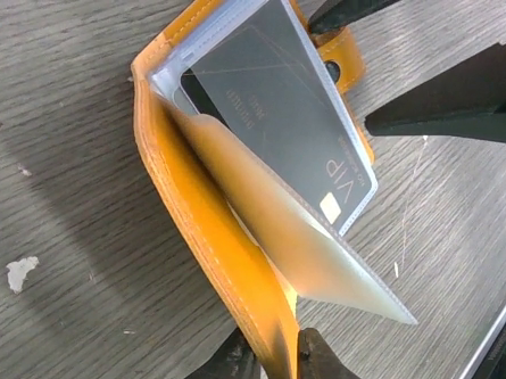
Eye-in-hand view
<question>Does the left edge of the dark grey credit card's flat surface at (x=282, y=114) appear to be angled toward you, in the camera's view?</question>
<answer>Yes</answer>
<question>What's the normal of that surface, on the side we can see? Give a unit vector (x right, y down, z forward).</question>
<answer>(0.63, -0.04, -0.78)</answer>
